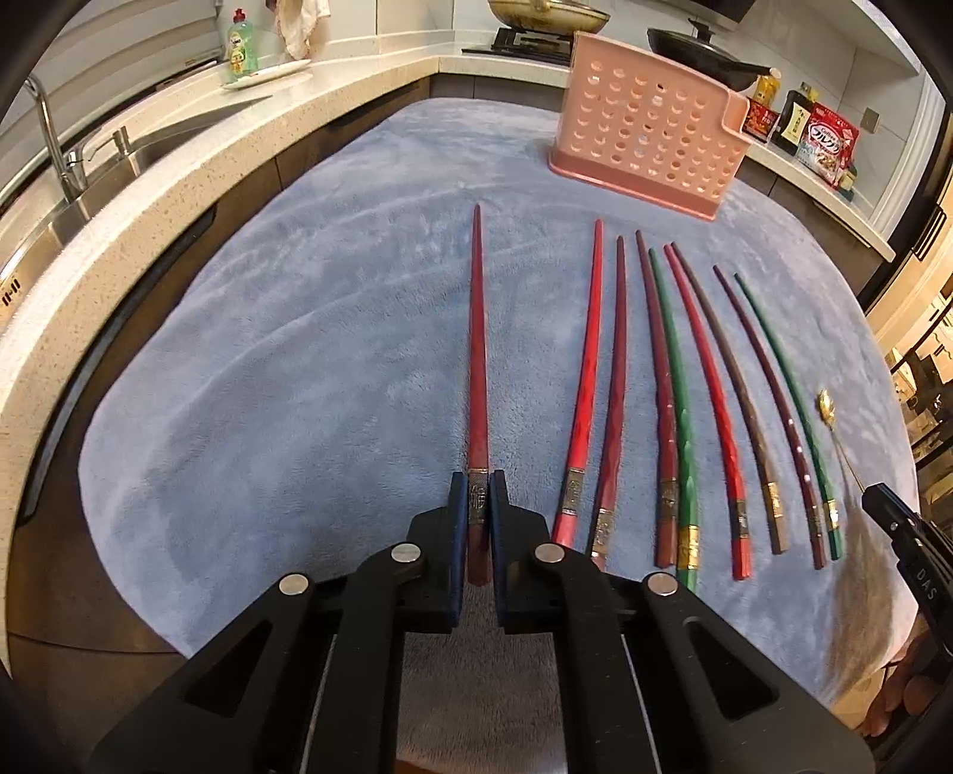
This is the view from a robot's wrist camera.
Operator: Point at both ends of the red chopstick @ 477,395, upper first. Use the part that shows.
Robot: 476,204 and 478,585
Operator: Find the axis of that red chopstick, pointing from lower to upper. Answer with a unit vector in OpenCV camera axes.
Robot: (0.00, -0.82, 0.57)
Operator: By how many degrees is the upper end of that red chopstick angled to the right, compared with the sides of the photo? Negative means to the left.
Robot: 0
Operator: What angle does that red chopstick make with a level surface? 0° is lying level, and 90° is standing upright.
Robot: 3°
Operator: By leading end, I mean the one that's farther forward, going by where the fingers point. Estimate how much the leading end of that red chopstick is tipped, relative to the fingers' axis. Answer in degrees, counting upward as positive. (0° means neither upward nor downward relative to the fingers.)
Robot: 40
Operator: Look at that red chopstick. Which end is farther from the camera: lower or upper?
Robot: Upper
